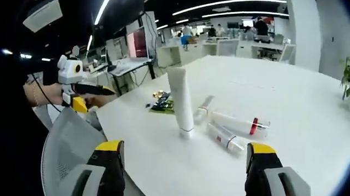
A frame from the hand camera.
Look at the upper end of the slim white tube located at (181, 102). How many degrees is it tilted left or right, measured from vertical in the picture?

Left by 12°.

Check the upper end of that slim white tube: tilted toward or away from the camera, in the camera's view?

Toward.

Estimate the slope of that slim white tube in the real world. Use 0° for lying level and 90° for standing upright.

87°.

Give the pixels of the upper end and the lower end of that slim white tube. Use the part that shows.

(174, 66) and (189, 137)

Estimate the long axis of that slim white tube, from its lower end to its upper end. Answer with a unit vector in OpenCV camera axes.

[-0.21, -0.87, -0.44]

